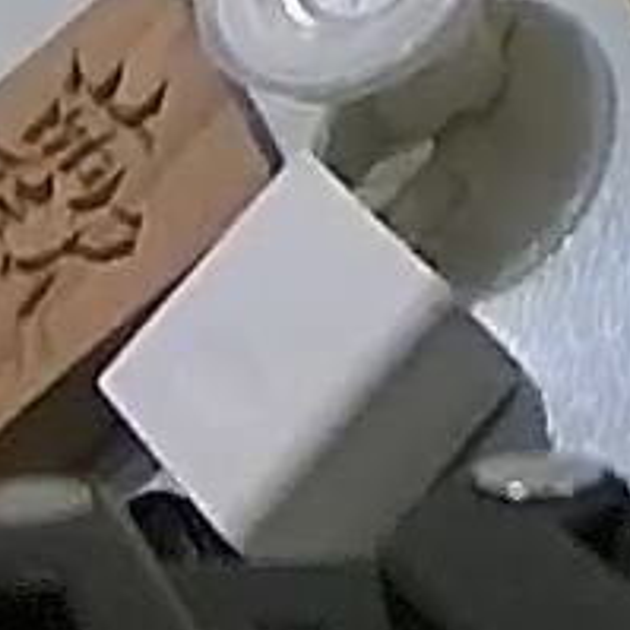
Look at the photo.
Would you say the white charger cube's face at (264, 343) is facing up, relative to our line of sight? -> Yes.
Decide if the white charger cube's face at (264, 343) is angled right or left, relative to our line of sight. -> Left.
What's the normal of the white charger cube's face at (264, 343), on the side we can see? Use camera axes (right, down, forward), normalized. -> x=-0.50, y=-0.48, z=-0.73
